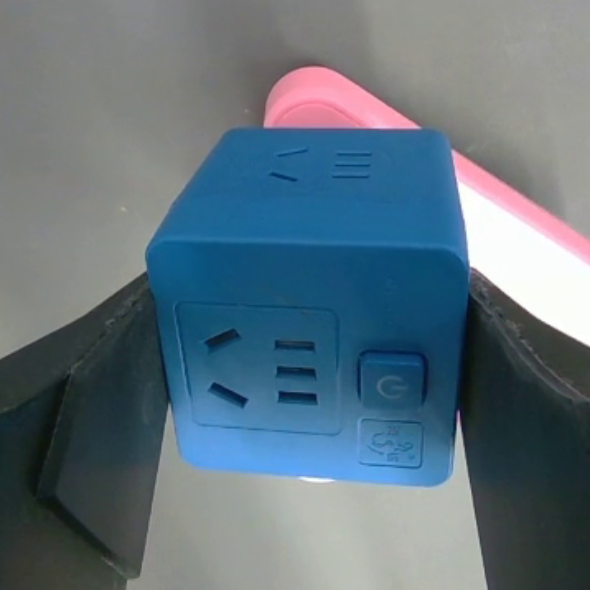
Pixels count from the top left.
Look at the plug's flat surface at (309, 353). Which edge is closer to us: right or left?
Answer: The right edge
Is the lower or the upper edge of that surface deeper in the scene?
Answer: The lower edge
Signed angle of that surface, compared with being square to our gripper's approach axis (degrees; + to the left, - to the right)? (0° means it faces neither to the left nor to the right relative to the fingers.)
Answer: 7
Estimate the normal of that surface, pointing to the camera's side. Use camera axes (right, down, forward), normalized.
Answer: (-0.15, 0.51, -0.85)
